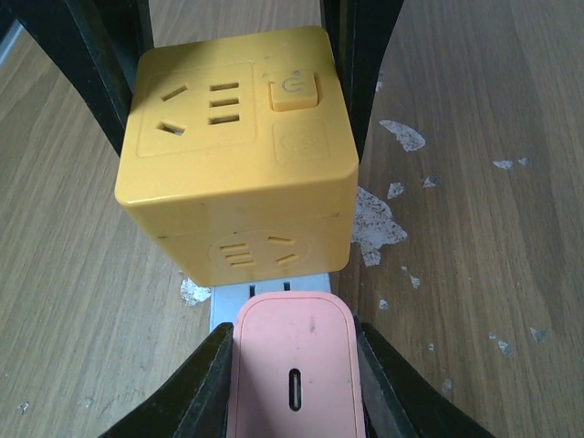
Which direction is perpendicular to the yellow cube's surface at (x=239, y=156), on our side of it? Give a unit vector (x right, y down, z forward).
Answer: [-0.09, -0.46, -0.88]
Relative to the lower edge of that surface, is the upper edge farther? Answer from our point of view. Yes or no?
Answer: Yes.
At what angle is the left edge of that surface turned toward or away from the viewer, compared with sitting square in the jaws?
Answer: Away by 4°.
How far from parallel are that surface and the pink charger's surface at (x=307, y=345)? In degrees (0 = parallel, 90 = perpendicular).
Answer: 4°.
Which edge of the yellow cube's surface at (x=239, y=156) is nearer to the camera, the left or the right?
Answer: Right.
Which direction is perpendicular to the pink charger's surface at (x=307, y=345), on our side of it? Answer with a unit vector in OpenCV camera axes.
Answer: [-0.02, -0.45, -0.89]
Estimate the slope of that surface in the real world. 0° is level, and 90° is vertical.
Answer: 4°.
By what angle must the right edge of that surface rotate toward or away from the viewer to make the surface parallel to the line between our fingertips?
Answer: 0°.
